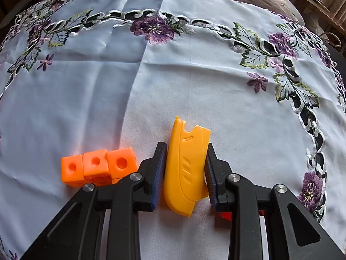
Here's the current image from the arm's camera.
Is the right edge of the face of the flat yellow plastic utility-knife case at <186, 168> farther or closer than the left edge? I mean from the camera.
farther
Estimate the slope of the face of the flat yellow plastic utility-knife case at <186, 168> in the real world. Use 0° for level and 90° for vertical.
7°
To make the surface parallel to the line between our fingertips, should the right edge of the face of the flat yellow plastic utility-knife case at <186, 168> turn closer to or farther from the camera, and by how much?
turn it 9° closer to the camera
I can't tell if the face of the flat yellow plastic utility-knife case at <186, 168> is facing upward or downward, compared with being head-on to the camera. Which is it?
up
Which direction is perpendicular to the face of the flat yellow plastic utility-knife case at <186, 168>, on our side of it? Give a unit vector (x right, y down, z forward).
[0.10, -0.39, -0.91]
